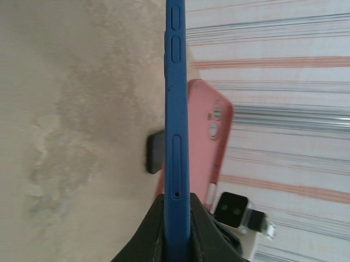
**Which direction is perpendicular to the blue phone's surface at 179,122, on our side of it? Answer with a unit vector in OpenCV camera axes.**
x=0.05, y=-0.23, z=-0.97

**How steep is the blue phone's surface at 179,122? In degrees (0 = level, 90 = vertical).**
68 degrees

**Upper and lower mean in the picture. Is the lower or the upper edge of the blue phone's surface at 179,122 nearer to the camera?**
the lower edge

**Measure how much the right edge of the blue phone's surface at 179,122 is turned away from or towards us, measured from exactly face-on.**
4 degrees away from us

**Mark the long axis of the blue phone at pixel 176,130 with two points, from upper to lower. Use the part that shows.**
176,0 and 177,261

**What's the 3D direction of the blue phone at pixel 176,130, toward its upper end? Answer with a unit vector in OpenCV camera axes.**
x=0.00, y=-0.97, z=0.24

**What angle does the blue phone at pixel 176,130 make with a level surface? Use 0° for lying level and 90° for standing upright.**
10 degrees

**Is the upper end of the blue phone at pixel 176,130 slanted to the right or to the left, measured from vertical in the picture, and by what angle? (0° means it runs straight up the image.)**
0 degrees

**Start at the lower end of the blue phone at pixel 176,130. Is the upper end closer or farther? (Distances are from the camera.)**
farther

